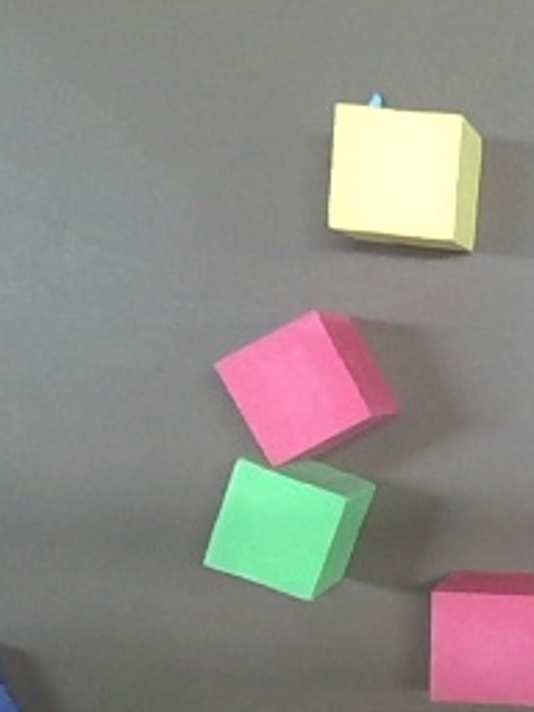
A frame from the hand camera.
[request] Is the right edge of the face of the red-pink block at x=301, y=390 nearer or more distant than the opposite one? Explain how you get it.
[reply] Normal (right, down, forward): [-0.36, 0.01, -0.93]
Result: nearer
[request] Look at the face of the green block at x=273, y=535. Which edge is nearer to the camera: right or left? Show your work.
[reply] Normal (right, down, forward): [-0.36, -0.01, -0.93]
Result: right
